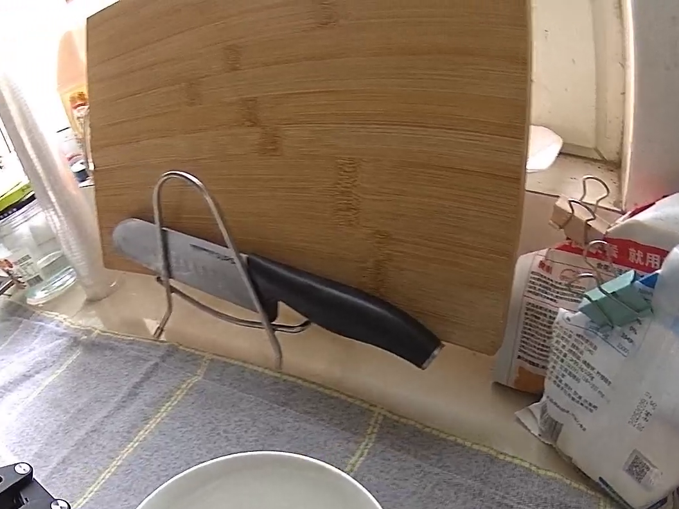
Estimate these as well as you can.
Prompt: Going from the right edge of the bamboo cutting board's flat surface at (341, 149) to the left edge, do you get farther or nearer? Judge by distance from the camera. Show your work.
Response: Normal (right, down, forward): x=-0.51, y=0.17, z=-0.84
Result: farther

